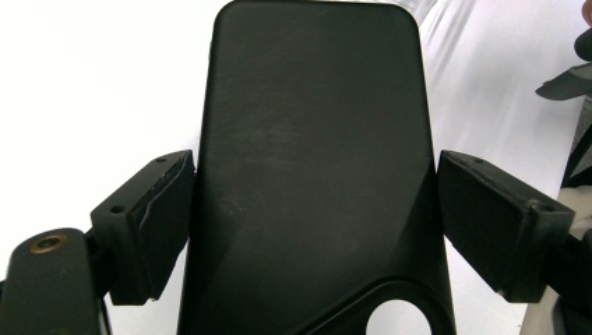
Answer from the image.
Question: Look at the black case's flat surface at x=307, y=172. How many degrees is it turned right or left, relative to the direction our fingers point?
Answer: Right by 3°.

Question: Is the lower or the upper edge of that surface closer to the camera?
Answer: Lower.

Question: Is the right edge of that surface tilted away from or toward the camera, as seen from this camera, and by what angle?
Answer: Away by 5°.

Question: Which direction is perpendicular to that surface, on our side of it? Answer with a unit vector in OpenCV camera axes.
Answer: (0.04, -0.27, -0.96)

